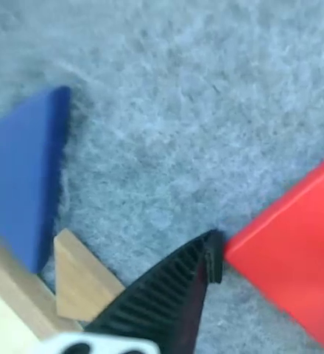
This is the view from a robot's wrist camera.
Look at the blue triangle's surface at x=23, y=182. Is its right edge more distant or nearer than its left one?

nearer

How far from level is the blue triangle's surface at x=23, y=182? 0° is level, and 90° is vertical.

1 degree

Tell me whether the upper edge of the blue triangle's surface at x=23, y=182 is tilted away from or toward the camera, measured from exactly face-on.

toward

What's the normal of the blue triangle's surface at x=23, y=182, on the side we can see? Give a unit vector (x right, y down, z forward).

(-0.26, 0.39, -0.89)

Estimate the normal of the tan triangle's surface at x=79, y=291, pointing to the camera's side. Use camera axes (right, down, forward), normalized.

(-0.30, 0.41, -0.86)

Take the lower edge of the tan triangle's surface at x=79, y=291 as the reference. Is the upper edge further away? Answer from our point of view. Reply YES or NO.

NO

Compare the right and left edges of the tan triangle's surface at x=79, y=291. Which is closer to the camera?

right

